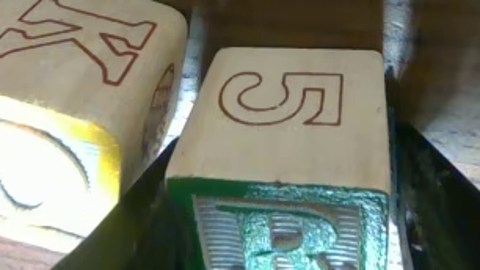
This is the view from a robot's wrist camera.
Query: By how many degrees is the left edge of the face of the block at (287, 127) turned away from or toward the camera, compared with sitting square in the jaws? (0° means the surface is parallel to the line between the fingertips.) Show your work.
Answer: Normal (right, down, forward): x=-0.06, y=-0.67, z=-0.74
Line between the fingertips: x=1.00, y=0.02, z=-0.08
Result: 1° away.
